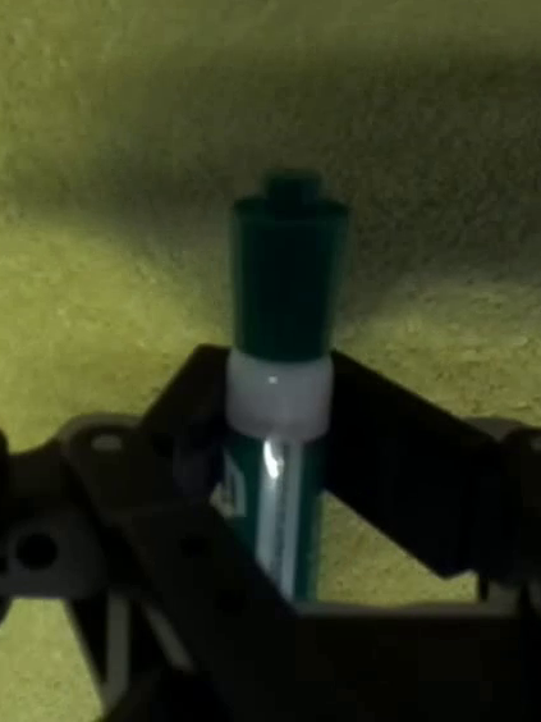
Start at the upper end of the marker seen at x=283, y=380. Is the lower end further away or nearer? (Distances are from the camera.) Further away
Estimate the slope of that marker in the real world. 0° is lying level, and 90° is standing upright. 6°
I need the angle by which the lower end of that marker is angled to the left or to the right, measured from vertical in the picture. Left by 3°
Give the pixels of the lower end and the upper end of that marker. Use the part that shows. x=273, y=599 and x=292, y=171
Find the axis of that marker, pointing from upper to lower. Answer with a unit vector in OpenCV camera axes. [-0.05, 0.95, 0.30]
